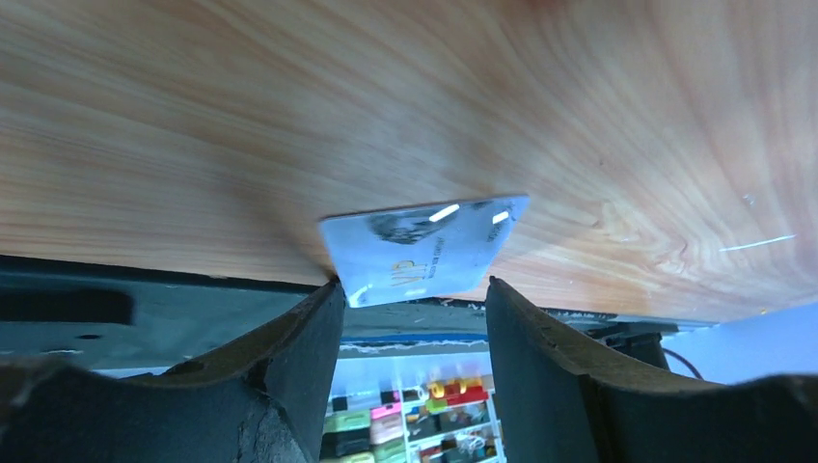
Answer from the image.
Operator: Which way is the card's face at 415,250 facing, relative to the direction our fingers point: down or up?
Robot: Down
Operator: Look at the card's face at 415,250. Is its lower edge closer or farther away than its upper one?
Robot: Farther away
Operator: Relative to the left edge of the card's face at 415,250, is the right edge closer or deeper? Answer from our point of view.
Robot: Deeper
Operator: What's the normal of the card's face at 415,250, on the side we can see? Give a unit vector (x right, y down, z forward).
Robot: x=0.14, y=0.91, z=-0.38
